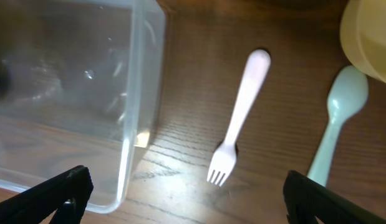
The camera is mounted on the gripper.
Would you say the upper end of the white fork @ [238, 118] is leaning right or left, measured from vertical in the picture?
right

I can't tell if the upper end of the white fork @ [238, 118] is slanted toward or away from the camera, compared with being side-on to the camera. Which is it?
toward the camera

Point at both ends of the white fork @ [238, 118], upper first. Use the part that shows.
[262, 49] and [215, 184]

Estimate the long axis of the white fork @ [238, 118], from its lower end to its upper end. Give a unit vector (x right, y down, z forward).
x=0.28, y=-0.93, z=-0.23

